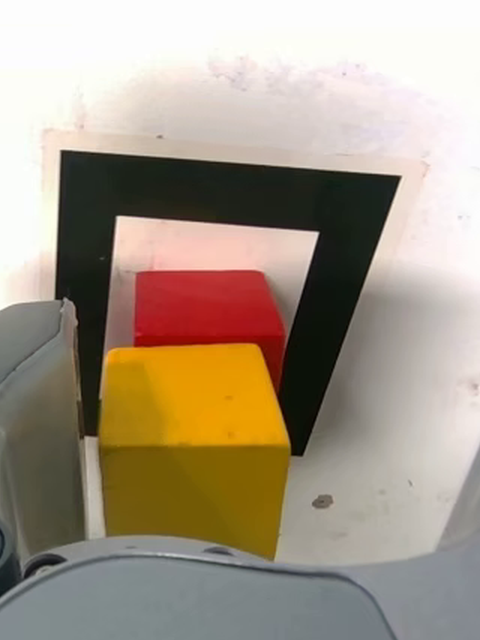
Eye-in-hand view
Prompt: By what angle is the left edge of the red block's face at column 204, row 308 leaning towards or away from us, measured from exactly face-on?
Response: Towards by 6°

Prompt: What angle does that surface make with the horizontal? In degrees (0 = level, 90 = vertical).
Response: 88°

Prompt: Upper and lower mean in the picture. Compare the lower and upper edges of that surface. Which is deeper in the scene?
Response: Upper

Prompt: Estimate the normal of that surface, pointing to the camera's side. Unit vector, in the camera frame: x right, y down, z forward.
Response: x=0.08, y=-0.86, z=-0.51

